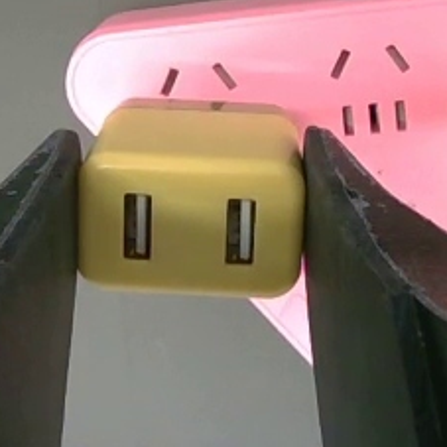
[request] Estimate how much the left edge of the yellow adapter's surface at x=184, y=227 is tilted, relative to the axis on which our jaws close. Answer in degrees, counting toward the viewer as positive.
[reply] -3
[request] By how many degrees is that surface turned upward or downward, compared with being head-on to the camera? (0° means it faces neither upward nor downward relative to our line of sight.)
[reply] 21 degrees down
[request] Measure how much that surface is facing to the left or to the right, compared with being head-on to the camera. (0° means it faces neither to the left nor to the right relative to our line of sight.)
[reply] 4 degrees left
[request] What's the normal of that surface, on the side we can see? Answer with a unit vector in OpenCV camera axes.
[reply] (-0.02, 0.35, -0.94)
